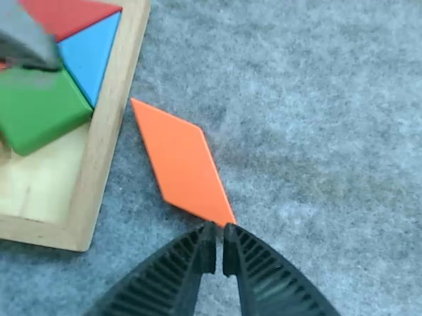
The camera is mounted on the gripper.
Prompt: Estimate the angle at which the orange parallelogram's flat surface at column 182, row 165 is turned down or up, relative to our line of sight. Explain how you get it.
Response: Normal (right, down, forward): [0.01, -0.16, -0.99]
Result: 8 degrees up

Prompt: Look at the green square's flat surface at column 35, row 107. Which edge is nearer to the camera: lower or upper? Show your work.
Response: Normal (right, down, forward): [0.01, -0.23, -0.97]
Result: lower

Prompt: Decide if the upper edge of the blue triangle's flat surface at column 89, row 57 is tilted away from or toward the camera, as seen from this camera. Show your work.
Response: Normal (right, down, forward): [0.02, -0.24, -0.97]
Result: away

